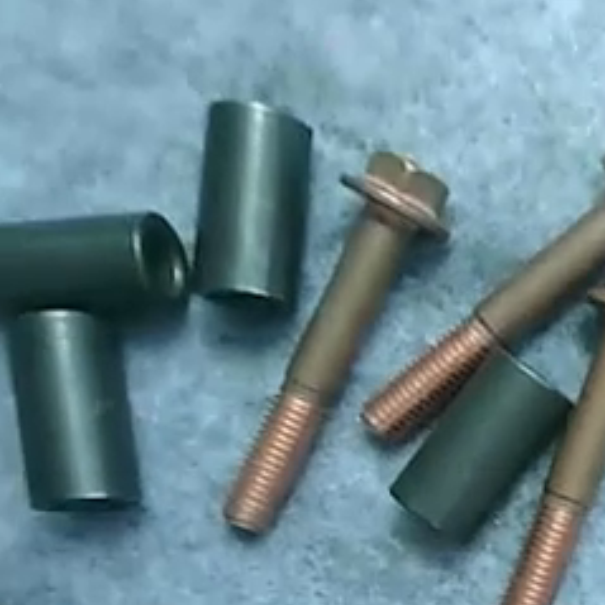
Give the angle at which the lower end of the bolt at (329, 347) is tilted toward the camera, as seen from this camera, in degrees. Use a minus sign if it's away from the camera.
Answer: -5
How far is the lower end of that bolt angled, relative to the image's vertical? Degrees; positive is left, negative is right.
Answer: 26
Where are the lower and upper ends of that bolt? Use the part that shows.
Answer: (241, 530) and (418, 163)
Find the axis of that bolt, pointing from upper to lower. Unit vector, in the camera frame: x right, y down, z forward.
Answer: x=-0.44, y=0.90, z=0.06
